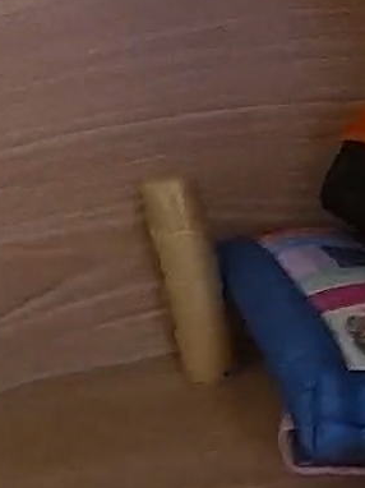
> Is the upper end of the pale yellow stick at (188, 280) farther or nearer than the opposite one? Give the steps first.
Ends: upper (160, 176); lower (213, 385)
Axis, lower to upper (right, down, forward): [-0.21, -0.95, -0.22]
Result: nearer
